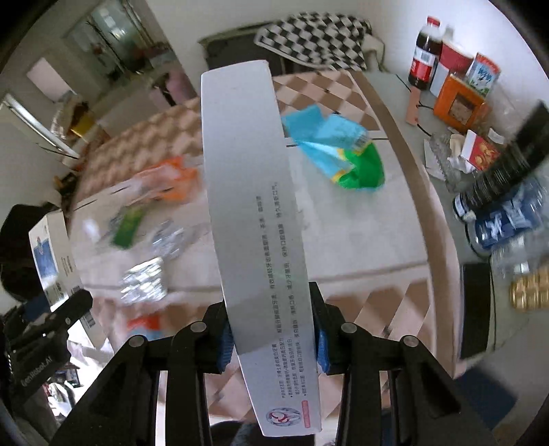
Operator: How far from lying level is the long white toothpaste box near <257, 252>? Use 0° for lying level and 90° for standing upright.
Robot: 20 degrees.
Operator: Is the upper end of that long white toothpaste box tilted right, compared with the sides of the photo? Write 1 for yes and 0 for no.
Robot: 0
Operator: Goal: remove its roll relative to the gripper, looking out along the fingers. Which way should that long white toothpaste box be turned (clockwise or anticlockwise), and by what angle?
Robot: Turn it 9 degrees clockwise.
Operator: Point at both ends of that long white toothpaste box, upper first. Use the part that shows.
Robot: <233, 63> and <293, 437>
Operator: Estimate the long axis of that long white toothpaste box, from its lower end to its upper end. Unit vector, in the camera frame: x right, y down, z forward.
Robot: [-0.15, -0.99, 0.05]
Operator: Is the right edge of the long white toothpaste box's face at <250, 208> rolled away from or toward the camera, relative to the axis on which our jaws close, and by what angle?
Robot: 0 degrees.
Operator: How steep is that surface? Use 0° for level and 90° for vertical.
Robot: 22 degrees.
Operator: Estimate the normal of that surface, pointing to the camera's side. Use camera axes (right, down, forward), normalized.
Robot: [0.00, -0.03, -1.00]
